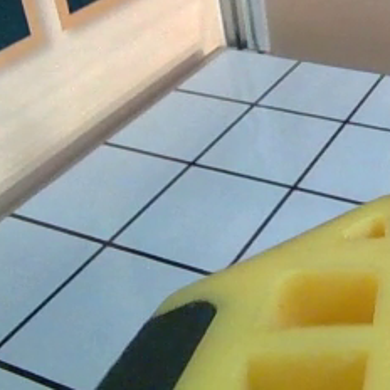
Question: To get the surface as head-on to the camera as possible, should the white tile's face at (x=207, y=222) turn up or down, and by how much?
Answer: Turn it 50° down

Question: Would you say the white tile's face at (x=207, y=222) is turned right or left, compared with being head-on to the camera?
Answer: Left

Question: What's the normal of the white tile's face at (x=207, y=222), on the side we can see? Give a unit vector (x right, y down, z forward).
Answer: x=-0.18, y=-0.78, z=-0.60

